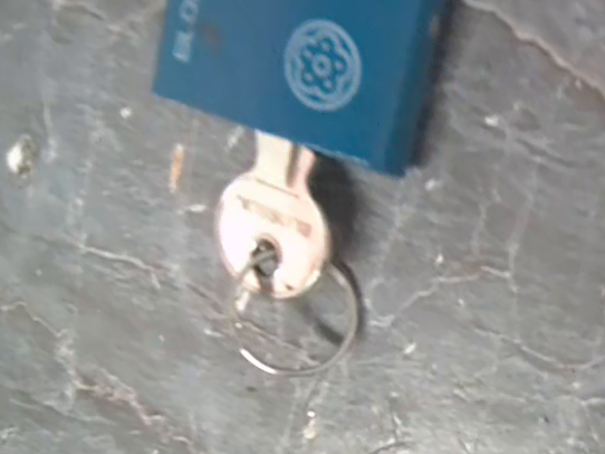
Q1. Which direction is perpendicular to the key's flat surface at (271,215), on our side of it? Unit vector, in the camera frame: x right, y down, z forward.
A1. [-0.55, -0.05, -0.83]

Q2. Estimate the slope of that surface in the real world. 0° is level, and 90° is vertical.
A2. 1 degree.

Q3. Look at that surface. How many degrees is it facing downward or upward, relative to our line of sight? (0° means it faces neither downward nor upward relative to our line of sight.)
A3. Upward by 4 degrees.

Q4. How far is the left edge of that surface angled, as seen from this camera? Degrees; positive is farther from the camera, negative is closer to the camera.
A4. 35

